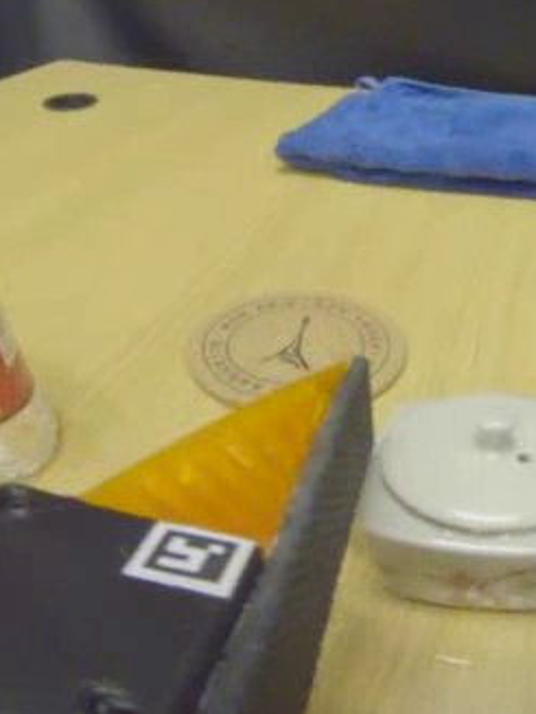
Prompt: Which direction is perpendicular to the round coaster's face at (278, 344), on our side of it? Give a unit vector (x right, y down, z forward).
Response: (-0.08, -0.76, -0.64)

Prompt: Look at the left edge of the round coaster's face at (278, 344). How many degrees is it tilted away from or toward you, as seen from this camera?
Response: 7° away

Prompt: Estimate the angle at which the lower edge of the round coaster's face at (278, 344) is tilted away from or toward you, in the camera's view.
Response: 51° toward

